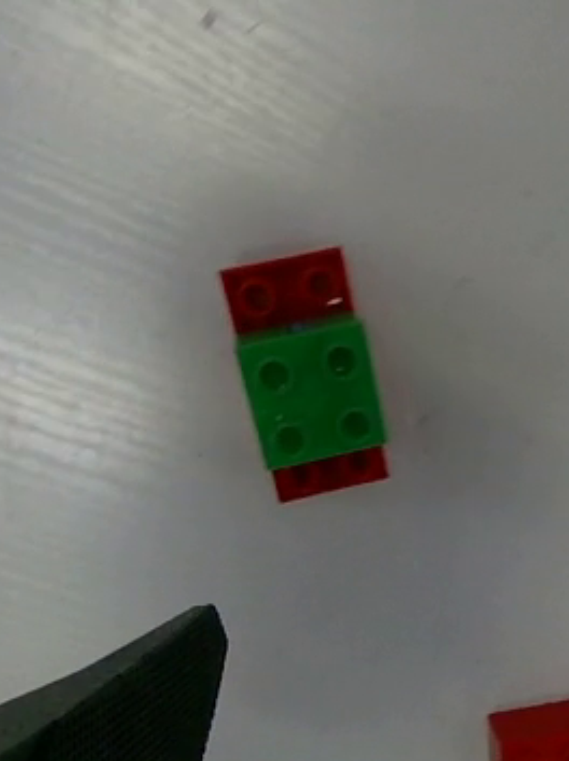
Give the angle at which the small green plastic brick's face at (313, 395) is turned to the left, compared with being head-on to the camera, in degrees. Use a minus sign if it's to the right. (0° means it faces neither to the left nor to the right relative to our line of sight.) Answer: -7
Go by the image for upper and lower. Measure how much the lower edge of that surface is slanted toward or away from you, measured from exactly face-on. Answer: 9 degrees away
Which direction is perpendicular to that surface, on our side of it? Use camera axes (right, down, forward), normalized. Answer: (0.09, 0.13, -0.99)
